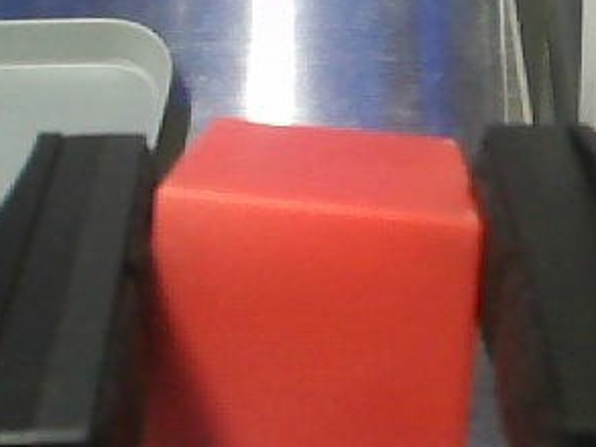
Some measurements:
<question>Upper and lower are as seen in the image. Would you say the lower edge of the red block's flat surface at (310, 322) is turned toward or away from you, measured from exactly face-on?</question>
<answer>away from me</answer>
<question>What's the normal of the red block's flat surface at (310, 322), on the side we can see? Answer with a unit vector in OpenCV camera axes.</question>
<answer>[-0.03, 0.43, -0.90]</answer>
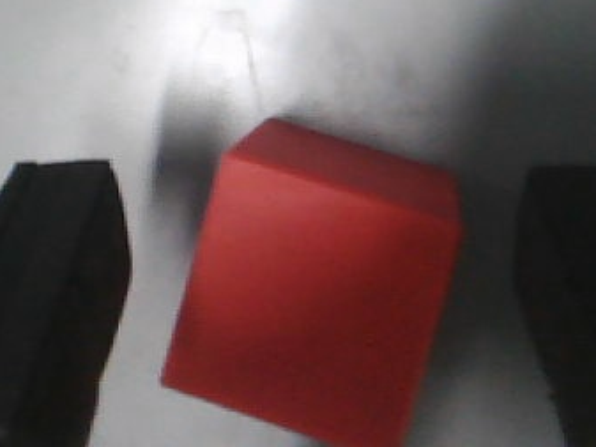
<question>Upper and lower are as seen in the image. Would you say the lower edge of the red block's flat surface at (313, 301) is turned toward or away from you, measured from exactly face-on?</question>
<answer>away from me</answer>
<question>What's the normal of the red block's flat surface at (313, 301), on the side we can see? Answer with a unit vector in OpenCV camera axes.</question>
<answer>[-0.18, 0.19, -0.97]</answer>
